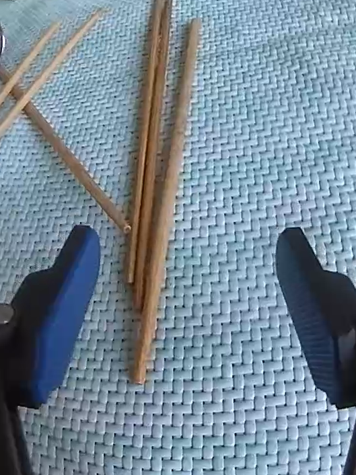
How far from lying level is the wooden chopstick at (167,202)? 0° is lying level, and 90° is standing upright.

1 degree

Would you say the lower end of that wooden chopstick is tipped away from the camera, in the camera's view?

No

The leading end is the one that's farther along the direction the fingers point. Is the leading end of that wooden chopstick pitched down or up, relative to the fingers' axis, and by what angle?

35 degrees up

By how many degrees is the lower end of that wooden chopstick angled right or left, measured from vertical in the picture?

9 degrees left

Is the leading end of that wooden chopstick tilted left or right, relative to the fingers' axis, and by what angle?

8 degrees right

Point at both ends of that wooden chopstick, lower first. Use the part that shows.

(139,383) and (197,18)

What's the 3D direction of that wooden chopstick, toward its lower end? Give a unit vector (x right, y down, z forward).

[-0.12, 0.90, -0.41]

